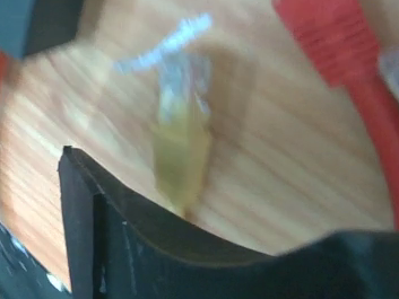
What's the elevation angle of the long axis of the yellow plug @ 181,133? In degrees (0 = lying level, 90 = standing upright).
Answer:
11 degrees
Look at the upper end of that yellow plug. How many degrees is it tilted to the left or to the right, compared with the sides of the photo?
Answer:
Right by 2 degrees
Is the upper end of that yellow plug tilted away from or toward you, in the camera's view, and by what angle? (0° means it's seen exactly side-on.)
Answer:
Toward by 10 degrees
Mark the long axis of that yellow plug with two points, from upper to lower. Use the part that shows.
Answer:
184,52 and 178,215
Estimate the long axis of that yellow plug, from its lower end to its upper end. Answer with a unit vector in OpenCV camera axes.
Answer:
[0.06, -0.98, -0.20]
